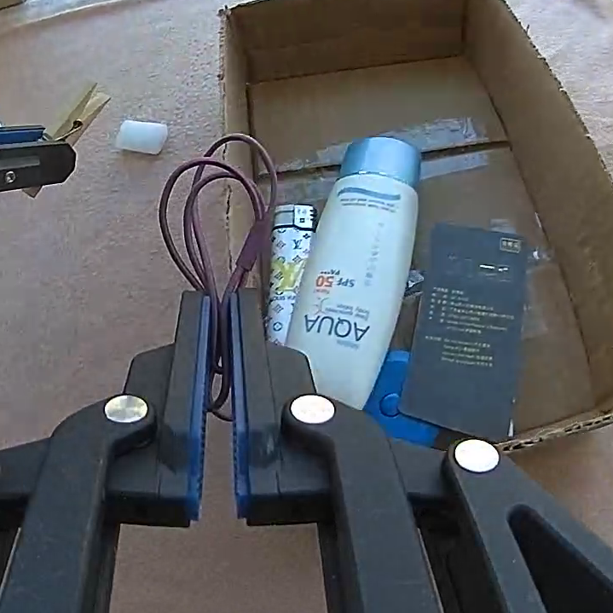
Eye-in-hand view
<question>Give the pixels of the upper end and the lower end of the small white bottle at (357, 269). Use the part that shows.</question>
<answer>(384, 136) and (324, 400)</answer>
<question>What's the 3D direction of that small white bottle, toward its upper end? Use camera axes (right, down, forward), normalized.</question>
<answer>(0.25, -0.88, 0.41)</answer>
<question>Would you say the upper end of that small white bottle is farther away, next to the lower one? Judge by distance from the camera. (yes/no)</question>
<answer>Yes</answer>
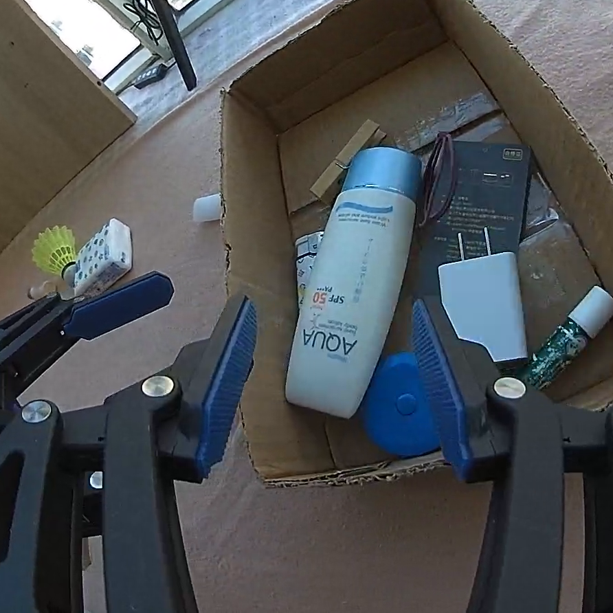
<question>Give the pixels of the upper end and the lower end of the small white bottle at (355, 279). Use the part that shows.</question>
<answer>(391, 147) and (316, 410)</answer>
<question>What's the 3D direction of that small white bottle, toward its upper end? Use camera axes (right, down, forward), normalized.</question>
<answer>(0.30, -0.93, 0.20)</answer>
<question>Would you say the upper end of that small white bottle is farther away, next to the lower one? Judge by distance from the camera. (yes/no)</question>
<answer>Yes</answer>
